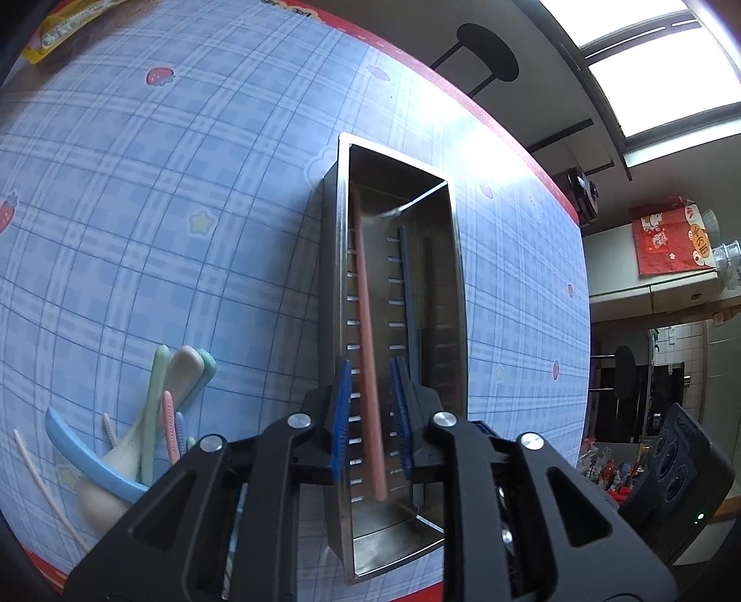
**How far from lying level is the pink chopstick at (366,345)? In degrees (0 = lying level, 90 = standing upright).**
1 degree

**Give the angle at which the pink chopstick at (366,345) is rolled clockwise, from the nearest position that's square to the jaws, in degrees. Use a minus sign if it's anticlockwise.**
-5

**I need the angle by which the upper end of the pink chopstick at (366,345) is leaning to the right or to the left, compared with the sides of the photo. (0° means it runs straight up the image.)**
4 degrees left

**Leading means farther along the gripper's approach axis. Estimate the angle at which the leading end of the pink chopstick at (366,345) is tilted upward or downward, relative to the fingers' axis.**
66 degrees up

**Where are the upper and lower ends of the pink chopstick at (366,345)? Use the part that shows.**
(356,189) and (378,501)

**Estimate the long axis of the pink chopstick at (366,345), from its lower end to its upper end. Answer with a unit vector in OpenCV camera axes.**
(-0.07, -0.99, 0.14)

